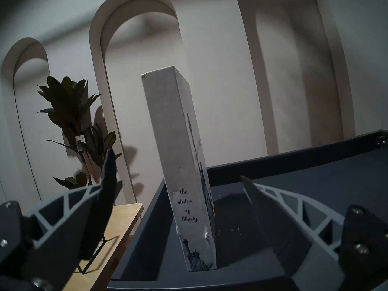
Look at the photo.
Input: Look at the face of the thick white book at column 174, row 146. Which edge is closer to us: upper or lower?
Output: Upper
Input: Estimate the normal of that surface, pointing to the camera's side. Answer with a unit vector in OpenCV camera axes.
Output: (0.00, 0.23, -0.97)
